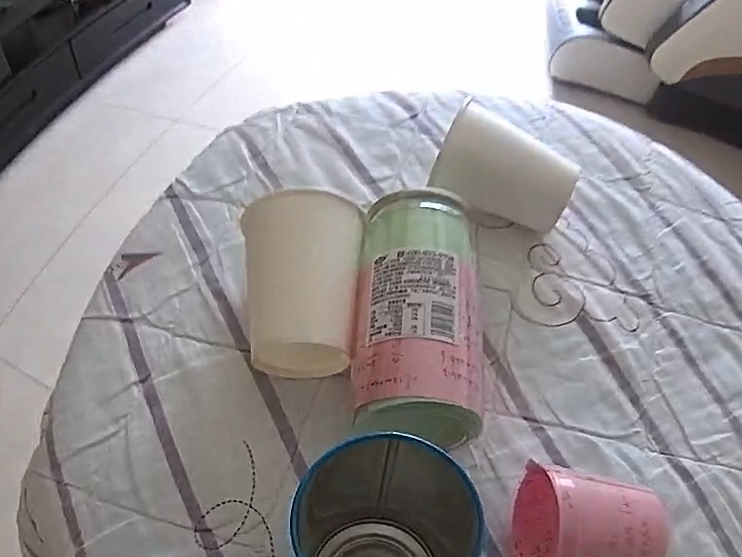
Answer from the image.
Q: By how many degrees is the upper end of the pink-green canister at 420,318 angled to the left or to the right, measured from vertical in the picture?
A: right by 1 deg
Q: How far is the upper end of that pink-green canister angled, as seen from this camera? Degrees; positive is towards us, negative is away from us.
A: -32
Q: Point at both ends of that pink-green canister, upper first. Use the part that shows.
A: 422,189 and 417,448
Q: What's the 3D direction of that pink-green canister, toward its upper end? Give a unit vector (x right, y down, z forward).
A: [0.05, -0.82, 0.56]
